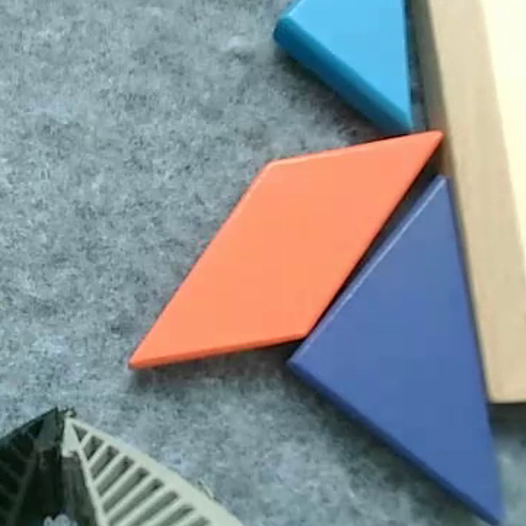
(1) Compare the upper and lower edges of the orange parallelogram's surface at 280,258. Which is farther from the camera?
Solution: Upper.
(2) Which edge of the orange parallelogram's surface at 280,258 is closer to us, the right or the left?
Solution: Left.
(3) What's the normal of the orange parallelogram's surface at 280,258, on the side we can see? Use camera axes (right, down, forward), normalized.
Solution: x=0.11, y=-0.22, z=-0.97
